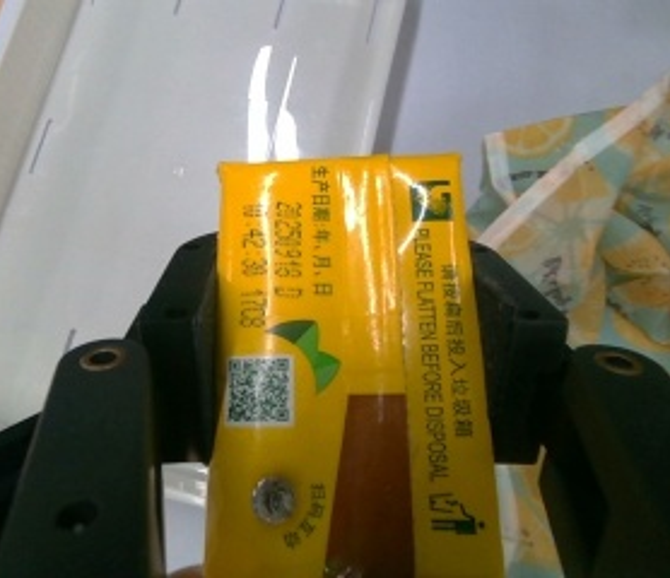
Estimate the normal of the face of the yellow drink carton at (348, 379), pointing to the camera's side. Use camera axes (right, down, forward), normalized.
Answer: (0.04, -0.28, -0.96)
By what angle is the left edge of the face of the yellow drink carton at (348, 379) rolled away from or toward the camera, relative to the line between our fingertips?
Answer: away by 2 deg
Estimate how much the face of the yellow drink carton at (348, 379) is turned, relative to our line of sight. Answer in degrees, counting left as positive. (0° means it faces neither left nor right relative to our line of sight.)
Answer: -4
